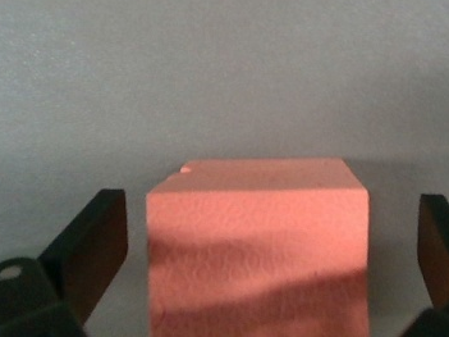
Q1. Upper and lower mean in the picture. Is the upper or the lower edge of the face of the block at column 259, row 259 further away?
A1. lower

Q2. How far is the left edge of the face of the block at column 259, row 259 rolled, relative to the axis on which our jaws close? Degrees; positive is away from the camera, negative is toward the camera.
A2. -1

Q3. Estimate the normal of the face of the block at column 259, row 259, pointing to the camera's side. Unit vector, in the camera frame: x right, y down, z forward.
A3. x=-0.14, y=0.16, z=-0.98

